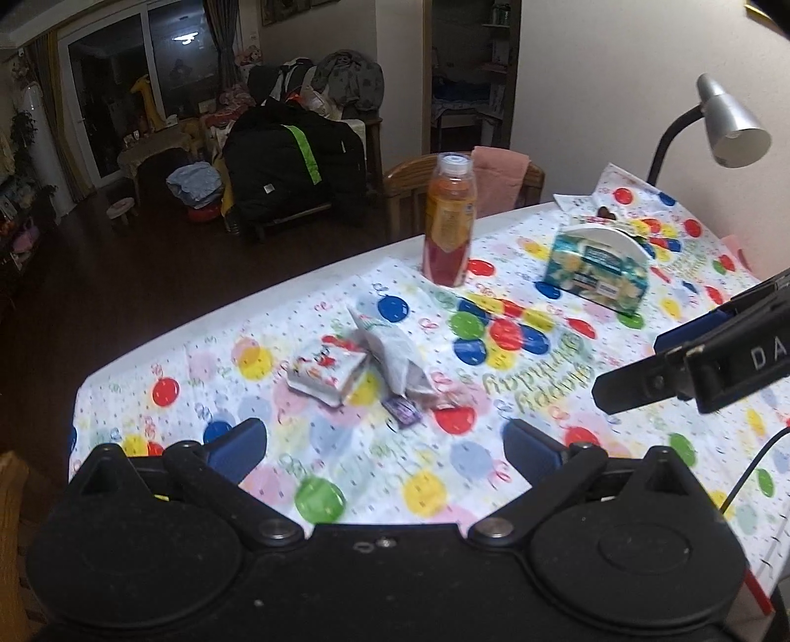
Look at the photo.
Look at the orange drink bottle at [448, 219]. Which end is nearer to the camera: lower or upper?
The upper end
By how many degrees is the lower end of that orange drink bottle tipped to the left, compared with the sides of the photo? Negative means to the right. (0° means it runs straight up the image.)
7
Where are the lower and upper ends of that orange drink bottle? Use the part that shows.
[440, 286] and [456, 153]
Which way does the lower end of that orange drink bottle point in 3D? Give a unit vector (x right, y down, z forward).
(-0.04, 0.79, 0.61)
